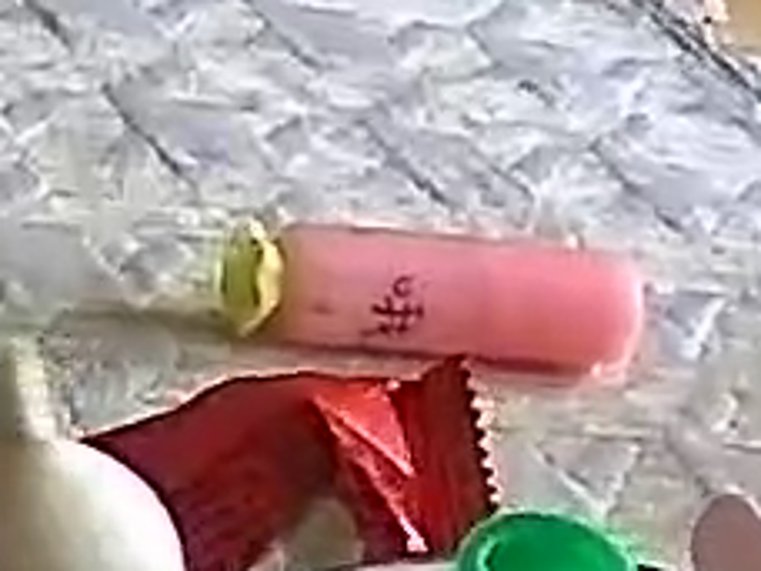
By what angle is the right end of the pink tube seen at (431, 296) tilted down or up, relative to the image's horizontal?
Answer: 5° down
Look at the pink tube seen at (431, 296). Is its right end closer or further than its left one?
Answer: further
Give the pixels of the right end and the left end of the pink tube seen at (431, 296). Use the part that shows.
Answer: (642, 315) and (219, 280)
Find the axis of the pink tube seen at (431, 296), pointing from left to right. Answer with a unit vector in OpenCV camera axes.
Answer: x=0.90, y=0.06, z=0.43
